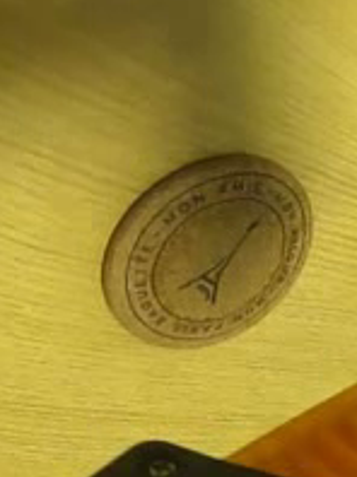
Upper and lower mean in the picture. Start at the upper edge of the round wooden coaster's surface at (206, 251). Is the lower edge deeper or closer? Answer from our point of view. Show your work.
Normal (right, down, forward): (0.52, 0.51, -0.69)
Result: Deeper

